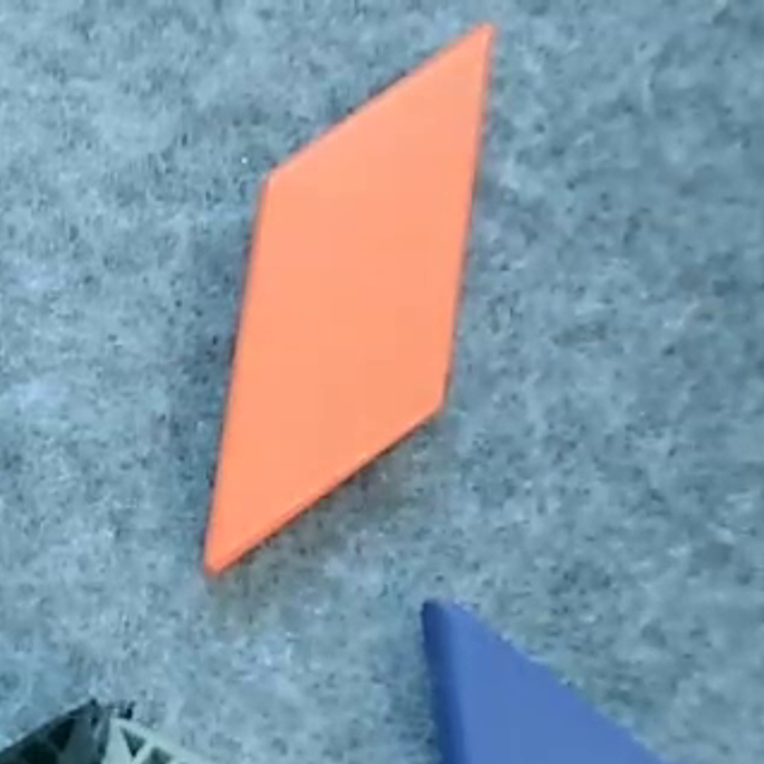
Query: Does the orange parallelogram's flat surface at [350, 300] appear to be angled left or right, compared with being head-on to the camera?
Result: Right.
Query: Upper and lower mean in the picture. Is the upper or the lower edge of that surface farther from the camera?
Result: Upper.
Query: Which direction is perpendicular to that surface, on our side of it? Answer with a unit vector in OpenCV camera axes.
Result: (0.17, -0.25, -0.95)
